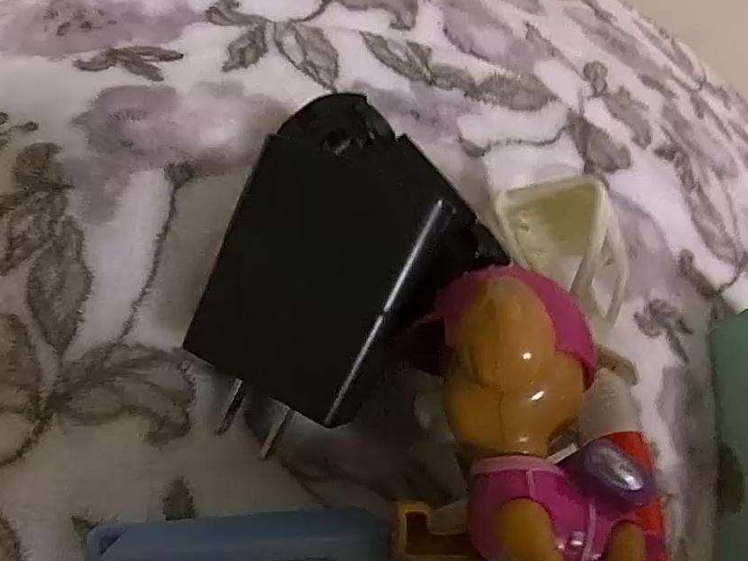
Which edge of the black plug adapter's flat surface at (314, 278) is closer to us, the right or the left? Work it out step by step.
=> Normal (right, down, forward): x=-0.17, y=-0.11, z=-0.98
Result: Right
